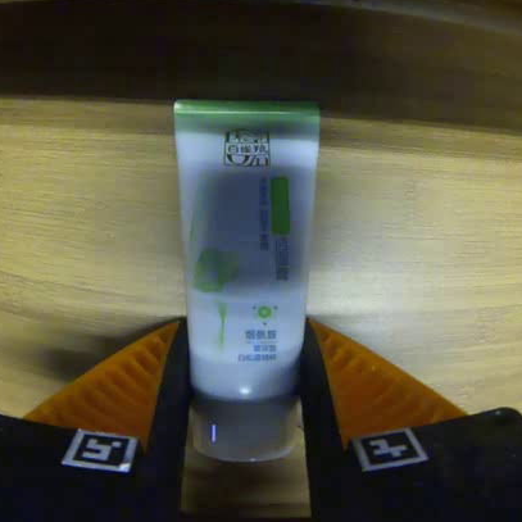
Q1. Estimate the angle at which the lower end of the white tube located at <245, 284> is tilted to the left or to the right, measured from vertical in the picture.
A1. 3° left.

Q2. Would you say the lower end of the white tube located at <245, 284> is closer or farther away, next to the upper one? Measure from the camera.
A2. Farther away.

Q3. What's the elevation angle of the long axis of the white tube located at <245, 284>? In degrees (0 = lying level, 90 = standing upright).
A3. 12°.

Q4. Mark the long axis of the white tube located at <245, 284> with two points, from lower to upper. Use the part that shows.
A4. <237, 463> and <253, 100>

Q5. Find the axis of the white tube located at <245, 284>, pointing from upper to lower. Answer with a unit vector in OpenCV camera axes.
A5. [-0.04, 0.95, 0.31]

